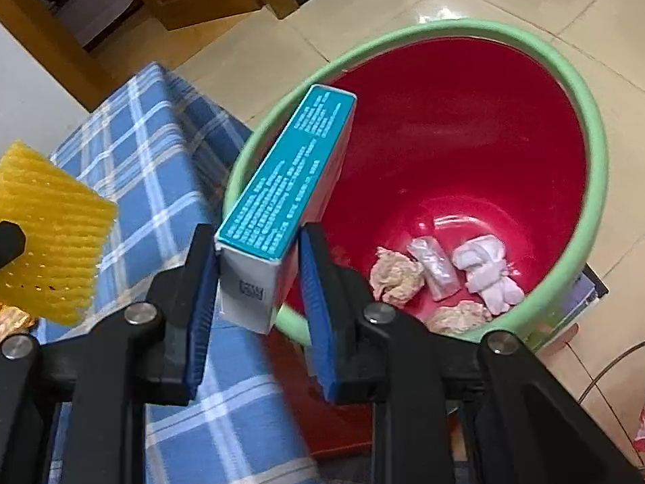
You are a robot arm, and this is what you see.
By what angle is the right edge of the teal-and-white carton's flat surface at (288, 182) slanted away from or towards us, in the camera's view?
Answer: 6 deg away
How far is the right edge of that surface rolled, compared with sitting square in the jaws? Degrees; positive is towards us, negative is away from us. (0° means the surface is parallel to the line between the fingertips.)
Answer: -1
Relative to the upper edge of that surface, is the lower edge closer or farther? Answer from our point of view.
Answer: closer
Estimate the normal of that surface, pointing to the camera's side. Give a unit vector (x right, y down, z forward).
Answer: x=0.14, y=-0.54, z=-0.83
